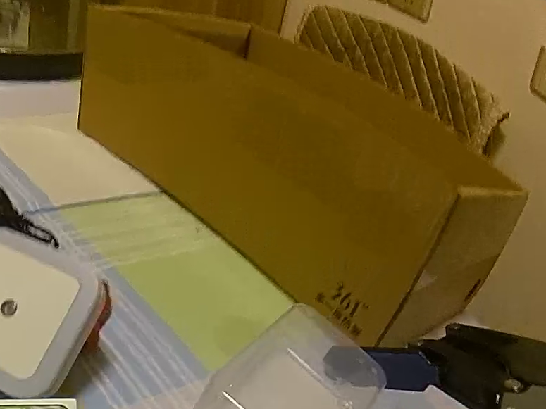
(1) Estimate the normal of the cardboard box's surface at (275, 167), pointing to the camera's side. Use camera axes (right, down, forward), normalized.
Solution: [-0.63, 0.13, -0.76]
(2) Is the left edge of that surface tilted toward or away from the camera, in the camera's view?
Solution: away
